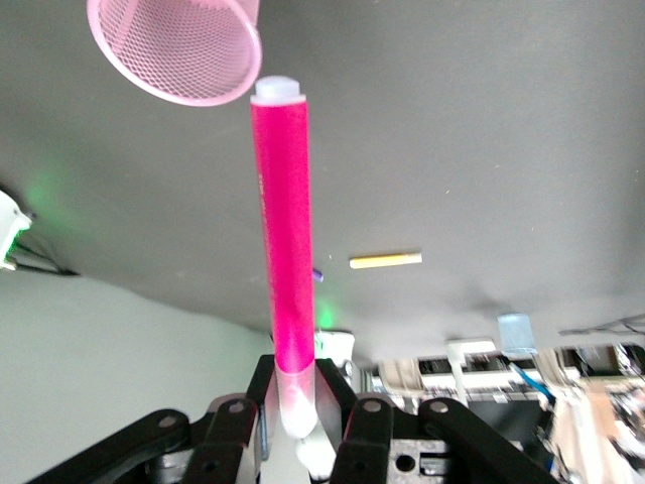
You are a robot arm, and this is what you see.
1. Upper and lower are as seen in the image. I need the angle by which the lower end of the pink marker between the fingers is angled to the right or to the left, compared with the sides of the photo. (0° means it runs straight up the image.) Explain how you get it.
Ends: lower (299, 438); upper (276, 76)
Result: Right by 4°
